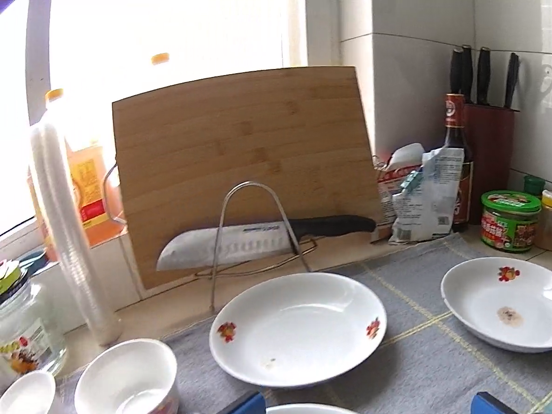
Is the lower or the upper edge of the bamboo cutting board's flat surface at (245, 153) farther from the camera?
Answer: upper
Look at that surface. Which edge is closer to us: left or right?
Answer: left
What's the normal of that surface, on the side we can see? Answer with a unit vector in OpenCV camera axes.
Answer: x=0.26, y=-0.07, z=-0.96
